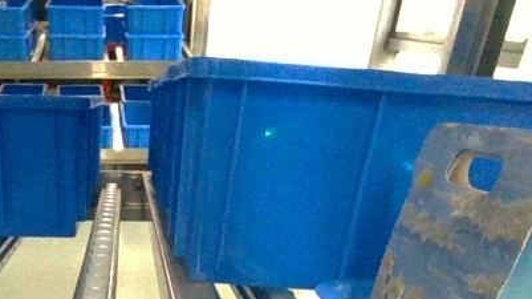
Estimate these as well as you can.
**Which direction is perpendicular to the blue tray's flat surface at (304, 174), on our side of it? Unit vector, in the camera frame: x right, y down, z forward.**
(0.23, 0.18, -0.96)

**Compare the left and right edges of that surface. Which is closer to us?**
Left

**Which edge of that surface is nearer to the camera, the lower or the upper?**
Upper

